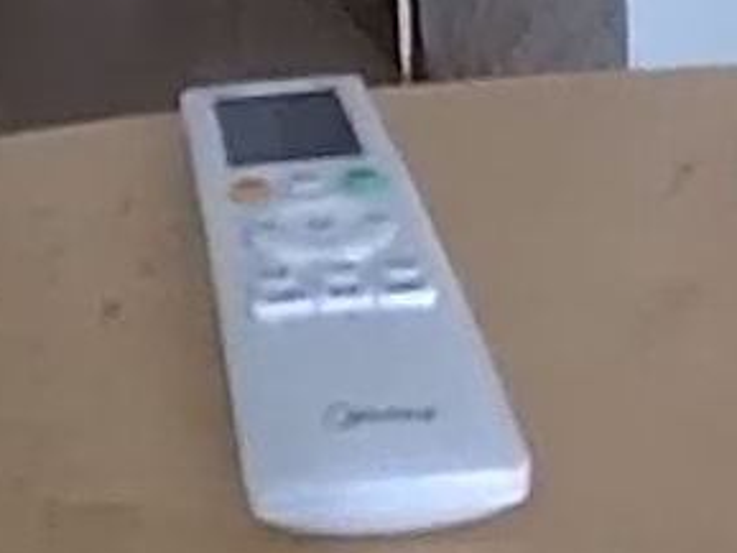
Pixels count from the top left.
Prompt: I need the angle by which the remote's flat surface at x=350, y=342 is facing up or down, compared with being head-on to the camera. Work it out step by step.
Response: Normal (right, down, forward): (-0.03, -0.88, -0.46)
Result: up by 60 degrees

